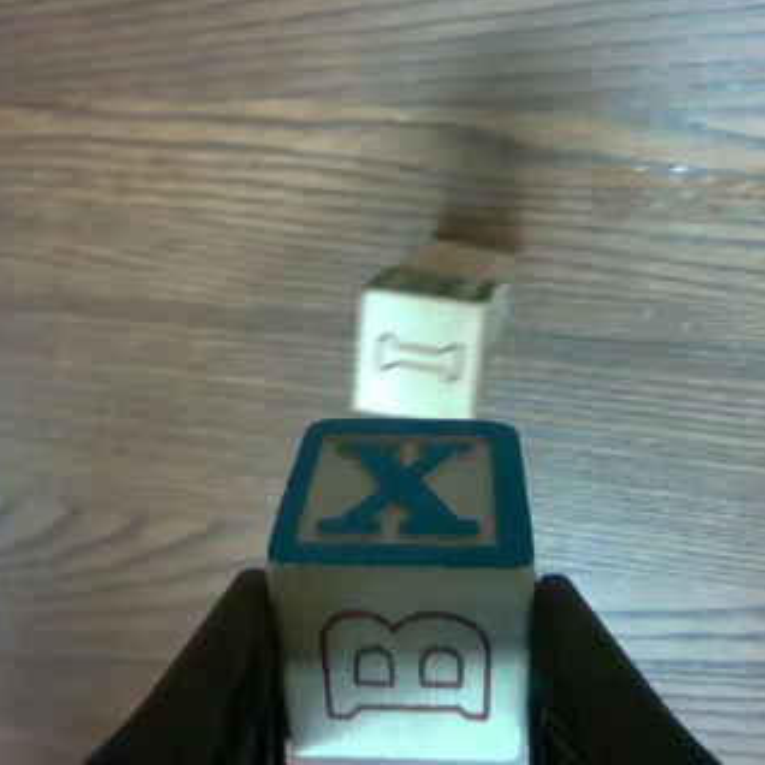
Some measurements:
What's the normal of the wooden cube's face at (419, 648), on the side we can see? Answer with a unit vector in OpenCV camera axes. (-0.07, 0.34, -0.94)
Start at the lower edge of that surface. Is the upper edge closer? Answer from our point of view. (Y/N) Y
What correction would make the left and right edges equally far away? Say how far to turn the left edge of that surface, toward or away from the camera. turn it 2° toward the camera
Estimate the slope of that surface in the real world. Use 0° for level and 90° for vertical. 10°
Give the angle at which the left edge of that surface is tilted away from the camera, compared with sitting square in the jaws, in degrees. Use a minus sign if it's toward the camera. 0
